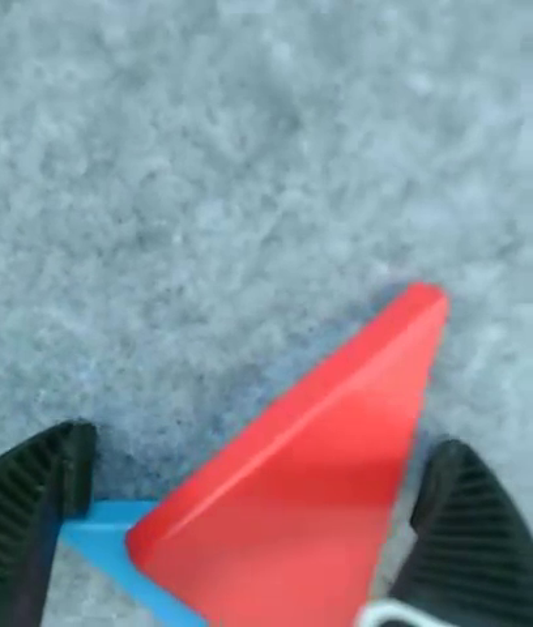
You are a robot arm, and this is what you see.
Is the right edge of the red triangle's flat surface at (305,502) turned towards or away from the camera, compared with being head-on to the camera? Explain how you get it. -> Normal (right, down, forward): [0.31, 0.34, -0.89]
Result: Away.
